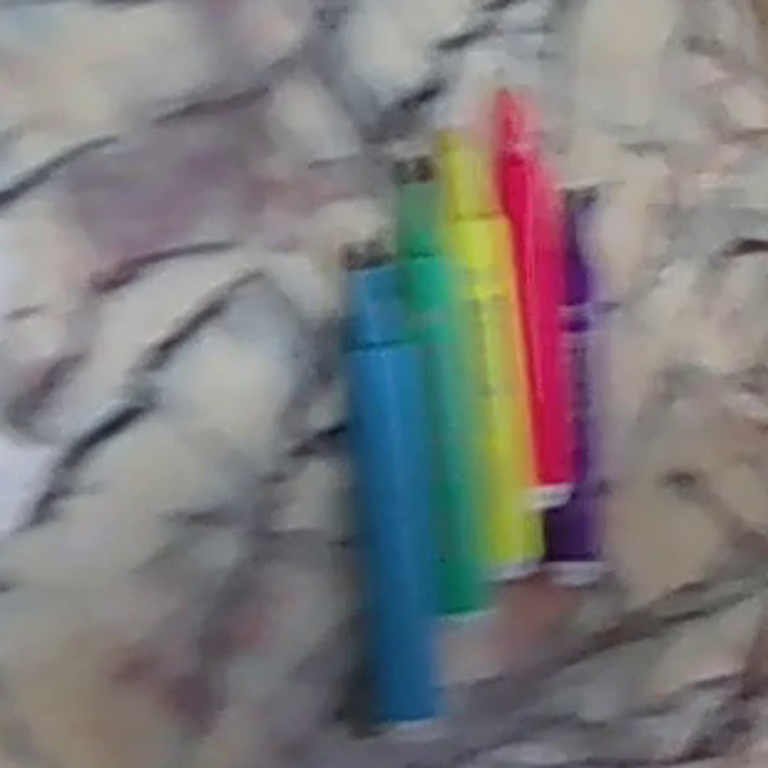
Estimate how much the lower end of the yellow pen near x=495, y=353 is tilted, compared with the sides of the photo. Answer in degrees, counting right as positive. 8
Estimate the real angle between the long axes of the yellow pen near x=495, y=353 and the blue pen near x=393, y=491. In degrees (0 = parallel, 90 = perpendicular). 3°
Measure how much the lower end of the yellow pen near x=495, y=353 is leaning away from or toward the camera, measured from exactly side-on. 2° toward
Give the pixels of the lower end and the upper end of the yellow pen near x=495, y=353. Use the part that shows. x=523, y=576 and x=464, y=129
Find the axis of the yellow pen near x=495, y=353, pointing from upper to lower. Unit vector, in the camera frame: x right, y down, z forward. [0.13, 0.99, -0.03]
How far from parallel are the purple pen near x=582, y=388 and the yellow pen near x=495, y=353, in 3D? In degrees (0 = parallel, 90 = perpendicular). 15°
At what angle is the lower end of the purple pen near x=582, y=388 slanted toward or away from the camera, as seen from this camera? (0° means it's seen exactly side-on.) 15° toward
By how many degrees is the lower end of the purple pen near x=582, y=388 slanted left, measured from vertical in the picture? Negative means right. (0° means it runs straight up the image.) -1
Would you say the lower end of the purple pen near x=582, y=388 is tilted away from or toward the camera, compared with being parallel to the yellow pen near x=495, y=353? toward
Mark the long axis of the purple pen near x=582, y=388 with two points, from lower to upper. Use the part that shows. x=585, y=582 and x=576, y=192
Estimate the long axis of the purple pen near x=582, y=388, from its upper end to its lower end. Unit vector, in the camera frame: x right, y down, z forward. [-0.01, 0.97, -0.25]
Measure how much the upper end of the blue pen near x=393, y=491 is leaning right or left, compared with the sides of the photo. 4° left
